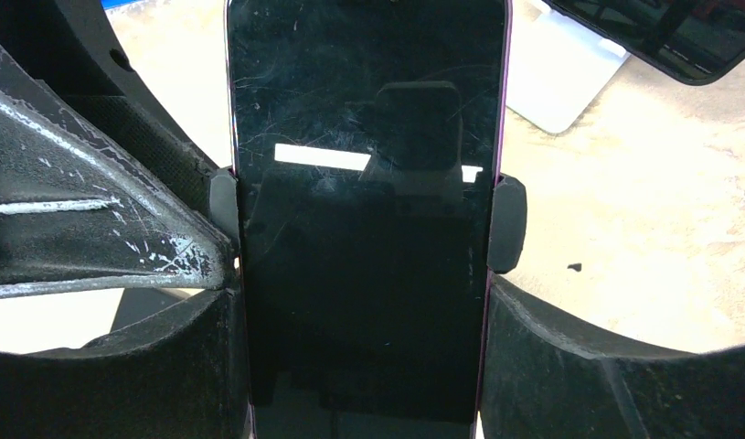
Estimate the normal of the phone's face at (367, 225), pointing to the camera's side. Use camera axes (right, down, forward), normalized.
x=-0.06, y=0.17, z=-0.98
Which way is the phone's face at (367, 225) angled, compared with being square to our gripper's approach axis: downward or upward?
Up
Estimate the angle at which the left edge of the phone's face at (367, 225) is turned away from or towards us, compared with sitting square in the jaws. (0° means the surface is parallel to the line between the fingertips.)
Away by 4°
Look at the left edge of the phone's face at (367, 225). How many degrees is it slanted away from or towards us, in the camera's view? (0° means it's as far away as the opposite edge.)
Away by 4°
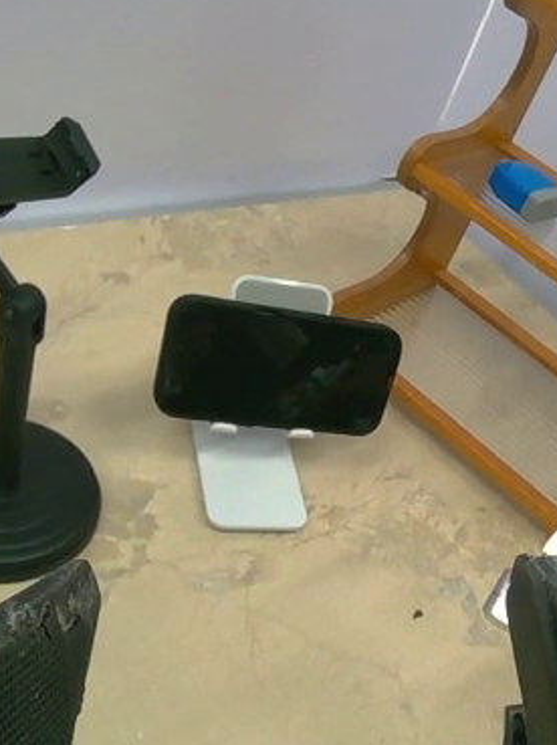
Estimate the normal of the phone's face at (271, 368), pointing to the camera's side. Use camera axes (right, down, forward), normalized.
x=0.27, y=0.36, z=-0.89
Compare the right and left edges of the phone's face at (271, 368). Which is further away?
Right
